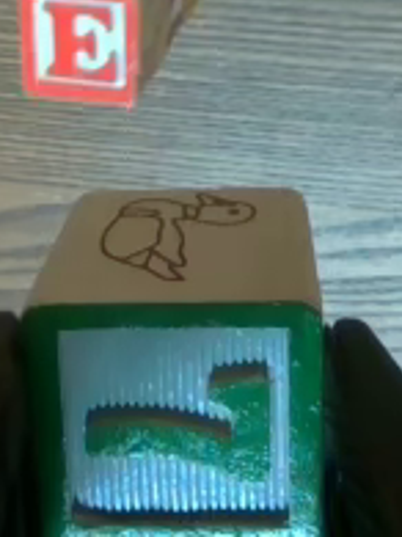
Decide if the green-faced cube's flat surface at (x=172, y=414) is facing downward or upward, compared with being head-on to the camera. down
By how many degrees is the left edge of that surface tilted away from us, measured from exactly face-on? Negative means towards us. 2
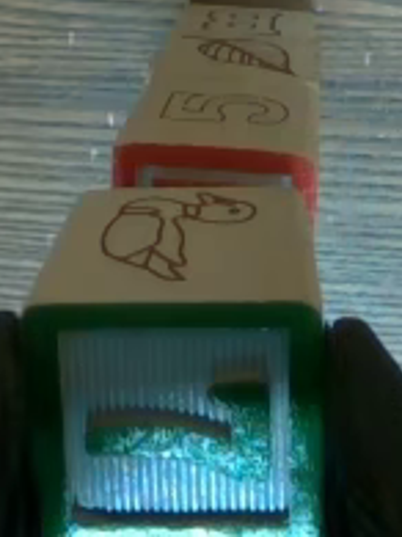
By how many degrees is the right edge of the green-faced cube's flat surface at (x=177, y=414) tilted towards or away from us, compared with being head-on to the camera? 2° towards
